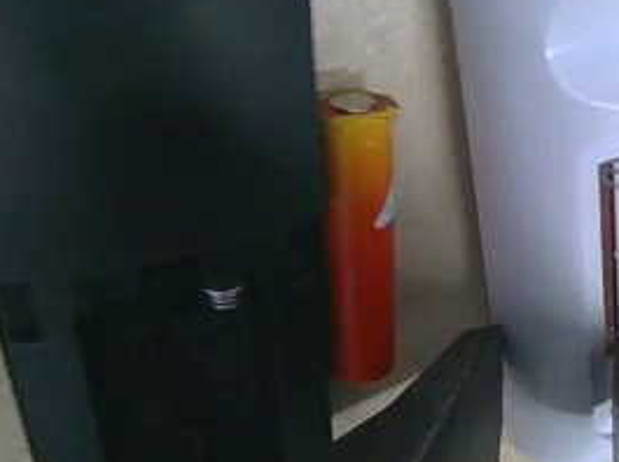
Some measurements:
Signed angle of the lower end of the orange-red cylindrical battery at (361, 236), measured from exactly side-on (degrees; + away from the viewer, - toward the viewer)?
33

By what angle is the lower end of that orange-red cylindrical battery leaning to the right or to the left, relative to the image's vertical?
2 deg right.

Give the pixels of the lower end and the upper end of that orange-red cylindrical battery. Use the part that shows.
(365, 383) and (356, 89)

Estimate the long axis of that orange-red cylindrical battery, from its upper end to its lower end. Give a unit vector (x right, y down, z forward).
[0.05, 0.85, 0.53]

